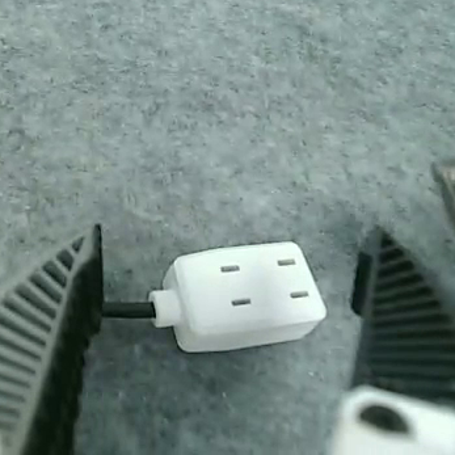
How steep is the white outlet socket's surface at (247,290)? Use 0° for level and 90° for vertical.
5°
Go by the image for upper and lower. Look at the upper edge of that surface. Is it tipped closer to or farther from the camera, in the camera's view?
Farther
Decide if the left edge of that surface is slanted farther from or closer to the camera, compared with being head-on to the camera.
Closer
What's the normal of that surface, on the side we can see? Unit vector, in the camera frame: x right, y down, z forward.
[0.27, -0.48, -0.83]
